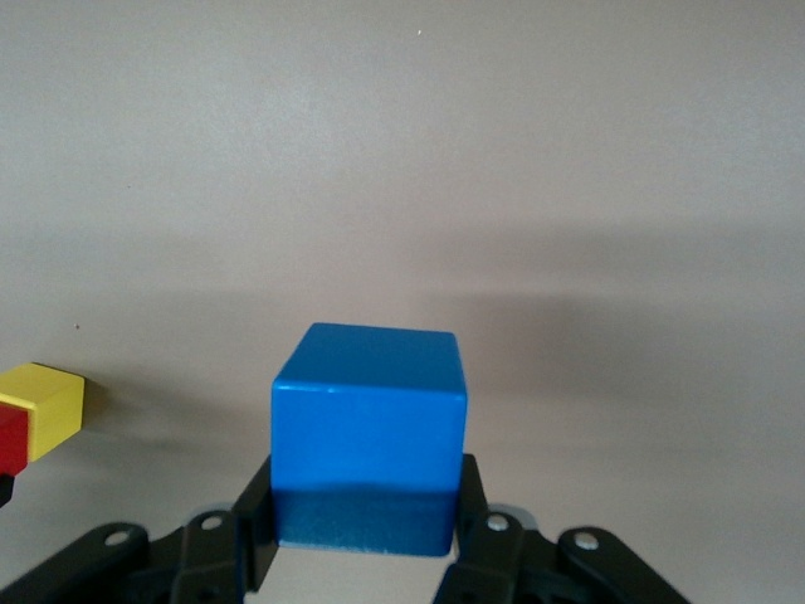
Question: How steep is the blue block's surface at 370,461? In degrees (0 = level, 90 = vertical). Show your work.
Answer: Normal (right, down, forward): [-0.07, 0.16, -0.99]
Up: [-0.10, 0.26, -0.96]
Result: 6°.

